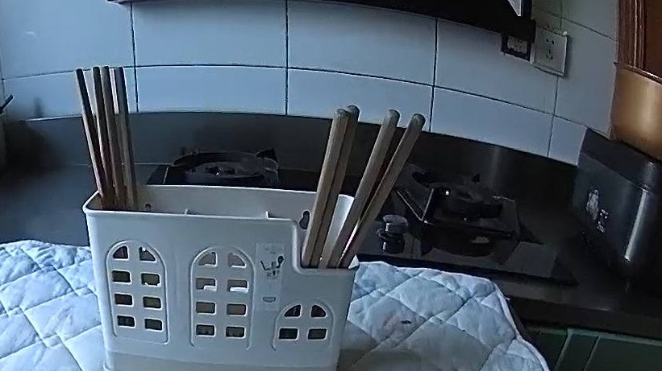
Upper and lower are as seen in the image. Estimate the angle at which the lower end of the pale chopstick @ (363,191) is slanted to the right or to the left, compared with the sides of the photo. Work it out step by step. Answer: Ends: lower (327,271); upper (396,111)
Result: To the left by 23 deg
